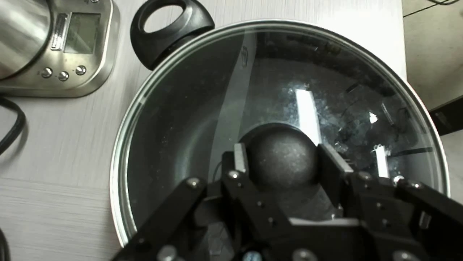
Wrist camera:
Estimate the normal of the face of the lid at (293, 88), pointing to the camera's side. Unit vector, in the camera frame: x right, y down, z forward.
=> x=-0.11, y=-0.11, z=-0.99
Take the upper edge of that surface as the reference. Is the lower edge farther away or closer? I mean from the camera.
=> Closer
